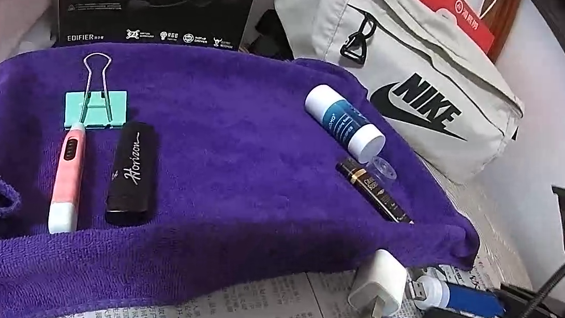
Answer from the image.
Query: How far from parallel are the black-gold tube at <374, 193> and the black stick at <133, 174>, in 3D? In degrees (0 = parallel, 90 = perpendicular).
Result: 38 deg
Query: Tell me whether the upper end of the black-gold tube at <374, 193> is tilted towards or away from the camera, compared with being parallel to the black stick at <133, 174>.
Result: Towards
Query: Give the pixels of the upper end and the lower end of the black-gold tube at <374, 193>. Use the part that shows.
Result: <341, 160> and <406, 227>
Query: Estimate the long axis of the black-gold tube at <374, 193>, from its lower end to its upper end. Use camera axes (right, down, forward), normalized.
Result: (-0.72, -0.61, 0.33)
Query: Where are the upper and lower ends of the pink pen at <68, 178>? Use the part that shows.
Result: <77, 122> and <60, 234>
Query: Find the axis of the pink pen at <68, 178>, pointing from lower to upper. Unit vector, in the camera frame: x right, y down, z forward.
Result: (-0.30, -0.66, 0.69)
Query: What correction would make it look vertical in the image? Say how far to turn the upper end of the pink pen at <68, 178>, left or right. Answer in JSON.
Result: {"turn": "left", "degrees": 8}
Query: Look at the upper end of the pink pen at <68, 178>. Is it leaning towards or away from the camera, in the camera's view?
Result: Away
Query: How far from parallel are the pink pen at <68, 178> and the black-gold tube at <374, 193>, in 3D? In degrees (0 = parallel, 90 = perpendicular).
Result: 32 deg
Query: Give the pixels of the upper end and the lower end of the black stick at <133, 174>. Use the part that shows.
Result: <139, 122> and <128, 226>
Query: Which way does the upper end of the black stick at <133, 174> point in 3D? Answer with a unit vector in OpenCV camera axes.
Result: (-0.21, -0.65, 0.73)
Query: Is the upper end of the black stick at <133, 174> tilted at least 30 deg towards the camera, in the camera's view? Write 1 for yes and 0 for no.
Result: 0
